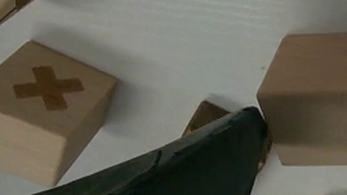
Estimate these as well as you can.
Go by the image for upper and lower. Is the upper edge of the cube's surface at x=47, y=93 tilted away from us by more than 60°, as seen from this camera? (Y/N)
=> N
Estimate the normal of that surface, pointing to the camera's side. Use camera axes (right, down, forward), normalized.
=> [0.24, -0.61, -0.75]
